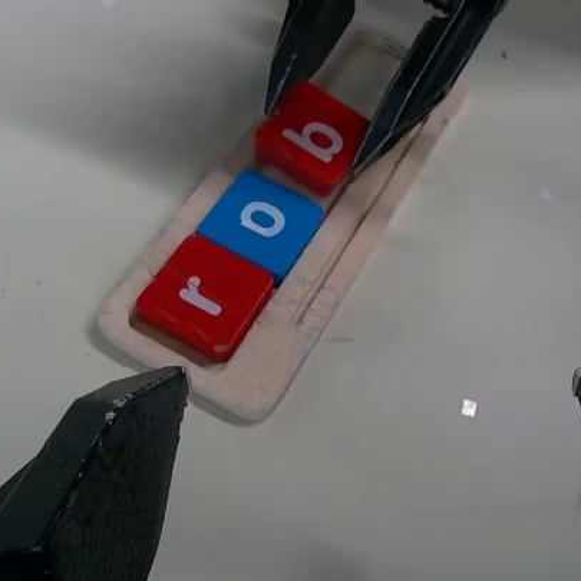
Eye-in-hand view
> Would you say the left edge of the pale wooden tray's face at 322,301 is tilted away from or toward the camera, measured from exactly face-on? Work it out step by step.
Normal (right, down, forward): [0.21, -0.40, -0.89]
Result: toward
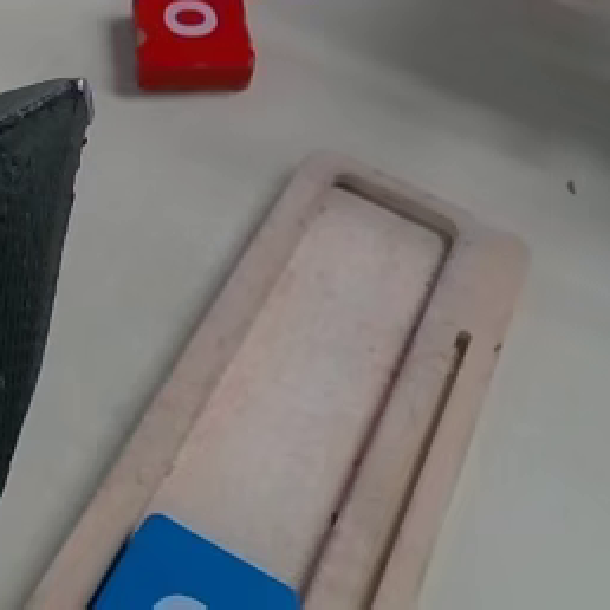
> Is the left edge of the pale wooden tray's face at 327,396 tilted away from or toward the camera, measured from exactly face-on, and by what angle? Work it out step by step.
Normal (right, down, forward): [0.18, -0.48, -0.86]
Result: 12 degrees toward
